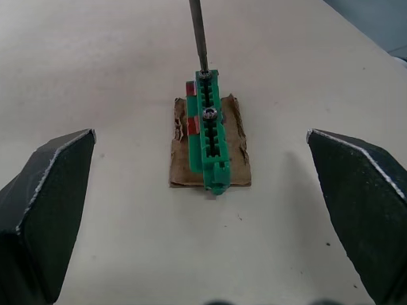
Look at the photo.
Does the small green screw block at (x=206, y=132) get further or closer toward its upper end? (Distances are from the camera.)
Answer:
further
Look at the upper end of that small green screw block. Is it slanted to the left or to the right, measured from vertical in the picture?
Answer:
to the left
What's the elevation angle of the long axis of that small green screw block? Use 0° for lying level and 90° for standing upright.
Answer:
2°
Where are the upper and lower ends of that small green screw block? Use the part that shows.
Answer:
(x=198, y=71) and (x=215, y=195)
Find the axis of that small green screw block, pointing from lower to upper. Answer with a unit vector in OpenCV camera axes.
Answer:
x=-0.10, y=-0.83, z=0.55
